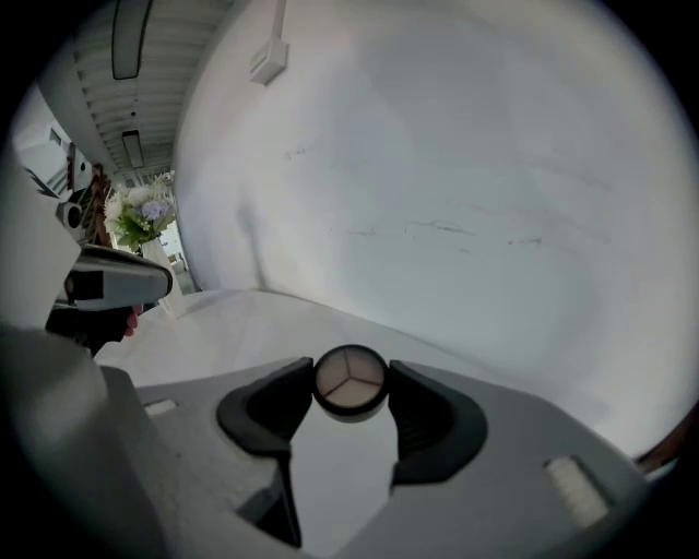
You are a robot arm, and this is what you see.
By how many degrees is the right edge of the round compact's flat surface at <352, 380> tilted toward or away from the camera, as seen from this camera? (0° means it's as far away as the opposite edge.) 1° away from the camera
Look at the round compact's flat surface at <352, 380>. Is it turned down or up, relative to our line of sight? Up
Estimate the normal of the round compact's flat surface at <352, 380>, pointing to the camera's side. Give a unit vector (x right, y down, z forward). [0.00, -0.82, -0.57]
